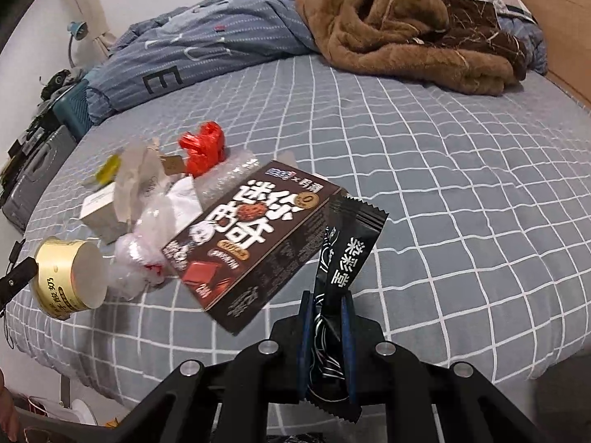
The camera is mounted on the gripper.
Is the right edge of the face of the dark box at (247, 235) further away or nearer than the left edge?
Nearer.
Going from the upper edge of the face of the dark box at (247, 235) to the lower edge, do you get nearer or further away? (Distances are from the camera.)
Nearer.
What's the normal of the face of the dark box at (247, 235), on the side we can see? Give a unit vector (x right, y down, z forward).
[-0.18, -0.69, -0.70]
